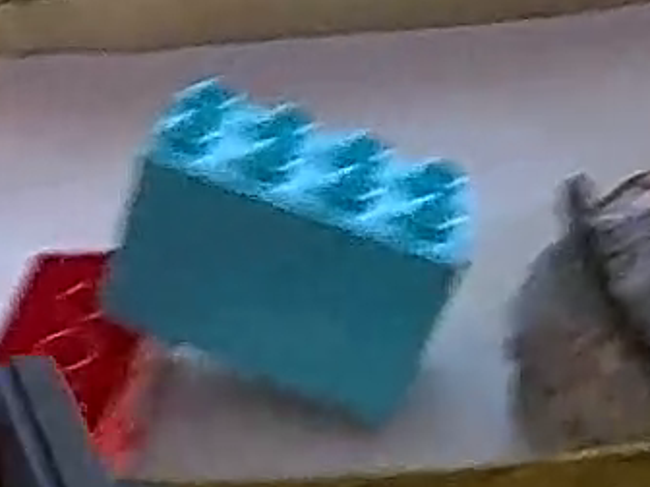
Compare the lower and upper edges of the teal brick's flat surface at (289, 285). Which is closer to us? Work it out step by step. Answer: Normal (right, down, forward): x=-0.15, y=0.47, z=-0.87
Result: The upper edge.
